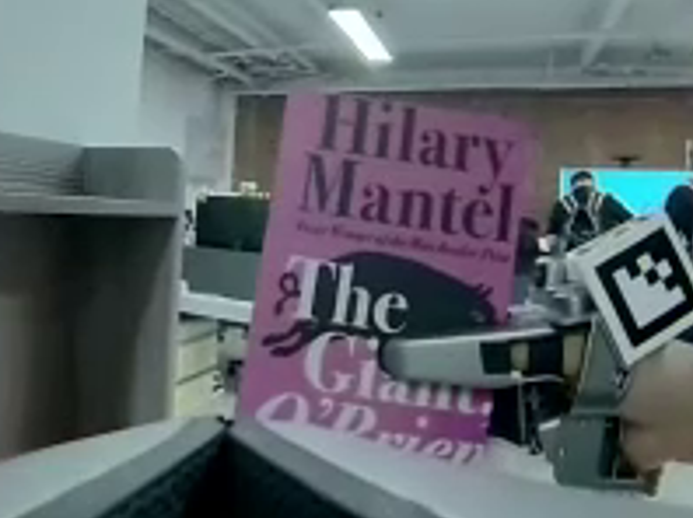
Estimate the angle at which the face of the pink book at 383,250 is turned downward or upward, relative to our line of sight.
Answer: Downward by 1 degree.
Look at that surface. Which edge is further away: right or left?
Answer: The right edge.
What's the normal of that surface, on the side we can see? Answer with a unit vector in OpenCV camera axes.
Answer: (0.14, 0.03, -0.99)
